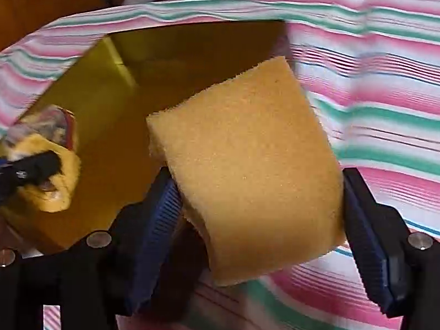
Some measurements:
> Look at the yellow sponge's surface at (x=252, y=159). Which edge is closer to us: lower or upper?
The lower edge.
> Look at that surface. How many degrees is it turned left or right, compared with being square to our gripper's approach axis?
4° right.
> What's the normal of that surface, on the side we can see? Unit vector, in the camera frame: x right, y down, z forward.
(-0.04, -0.18, -0.98)
